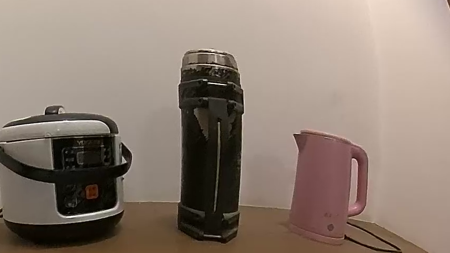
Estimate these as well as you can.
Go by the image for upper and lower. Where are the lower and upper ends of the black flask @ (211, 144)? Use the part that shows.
(209, 240) and (204, 49)
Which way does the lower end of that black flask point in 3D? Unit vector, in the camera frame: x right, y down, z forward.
(-0.02, 1.00, -0.09)
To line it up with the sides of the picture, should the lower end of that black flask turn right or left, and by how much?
turn it 1° left
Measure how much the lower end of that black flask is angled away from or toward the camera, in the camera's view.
2° toward
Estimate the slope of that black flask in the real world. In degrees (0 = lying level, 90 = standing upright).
86°
